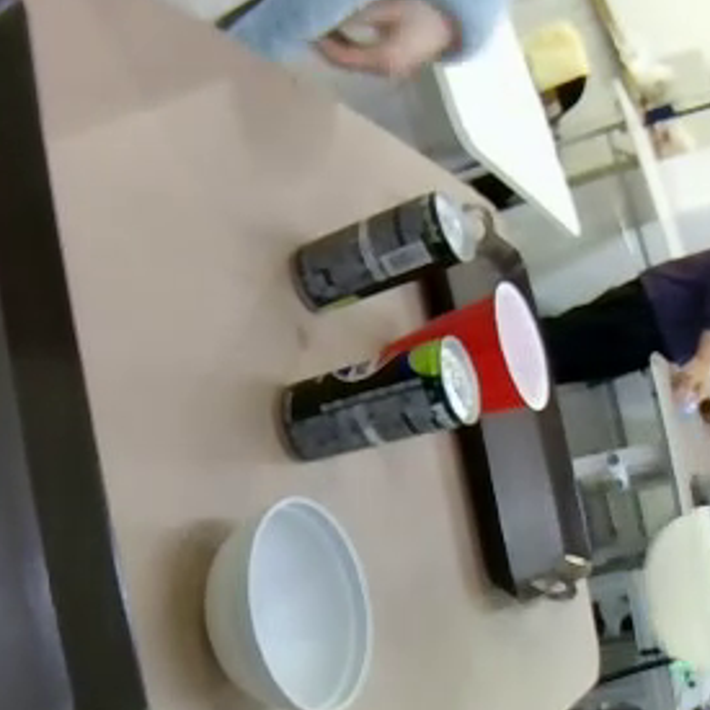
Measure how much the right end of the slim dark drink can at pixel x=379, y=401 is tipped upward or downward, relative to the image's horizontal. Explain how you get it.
Ends: right x=477, y=376; left x=282, y=426
Result: up by 14°

